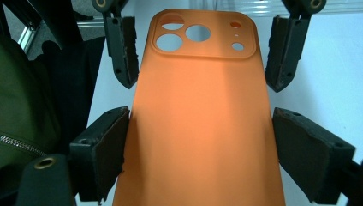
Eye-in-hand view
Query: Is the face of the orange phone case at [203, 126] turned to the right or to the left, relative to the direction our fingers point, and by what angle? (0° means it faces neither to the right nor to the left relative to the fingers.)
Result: 0°.
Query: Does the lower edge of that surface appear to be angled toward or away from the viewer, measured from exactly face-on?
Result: Toward the viewer.
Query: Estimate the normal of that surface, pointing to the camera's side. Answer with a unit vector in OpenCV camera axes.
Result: x=0.01, y=-0.43, z=-0.90
